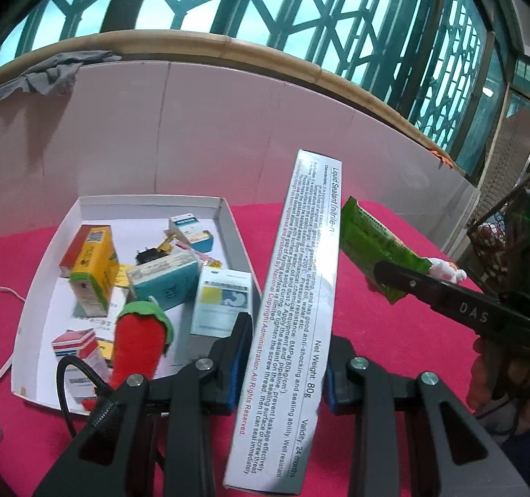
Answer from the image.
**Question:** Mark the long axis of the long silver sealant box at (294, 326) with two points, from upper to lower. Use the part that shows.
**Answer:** (319, 152) and (259, 494)

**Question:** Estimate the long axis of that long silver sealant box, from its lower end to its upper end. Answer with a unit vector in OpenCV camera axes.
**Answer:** x=0.22, y=-0.82, z=0.53

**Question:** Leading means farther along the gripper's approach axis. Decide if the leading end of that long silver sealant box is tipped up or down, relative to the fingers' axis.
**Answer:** up

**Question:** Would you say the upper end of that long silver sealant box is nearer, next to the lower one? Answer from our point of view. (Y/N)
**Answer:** N

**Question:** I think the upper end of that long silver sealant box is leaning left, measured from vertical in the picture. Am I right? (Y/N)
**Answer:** N

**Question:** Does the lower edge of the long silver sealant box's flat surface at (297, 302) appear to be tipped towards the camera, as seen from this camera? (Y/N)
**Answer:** Y

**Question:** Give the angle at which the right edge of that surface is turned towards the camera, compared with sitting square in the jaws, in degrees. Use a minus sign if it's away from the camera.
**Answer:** -6

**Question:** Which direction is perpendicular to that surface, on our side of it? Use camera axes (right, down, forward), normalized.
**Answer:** x=0.05, y=-0.52, z=-0.85

